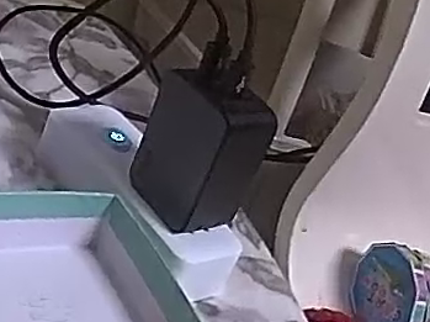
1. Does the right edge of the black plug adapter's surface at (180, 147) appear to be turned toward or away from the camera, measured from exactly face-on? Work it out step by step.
Normal (right, down, forward): (-0.63, 0.14, -0.76)
Result: Toward.
